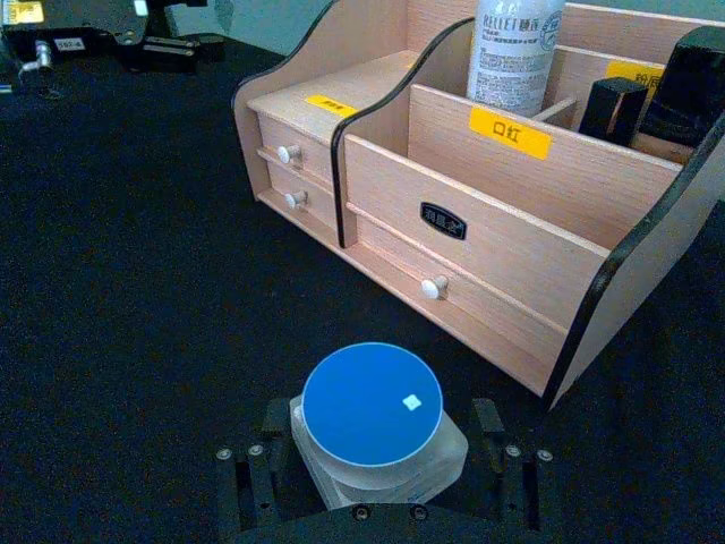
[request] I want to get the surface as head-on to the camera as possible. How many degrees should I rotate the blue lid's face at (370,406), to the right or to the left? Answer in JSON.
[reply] {"turn": "right", "degrees": 3}
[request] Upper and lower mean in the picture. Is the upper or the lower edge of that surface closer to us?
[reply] lower
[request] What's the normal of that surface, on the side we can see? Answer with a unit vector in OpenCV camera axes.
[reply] x=-0.06, y=-0.72, z=-0.69
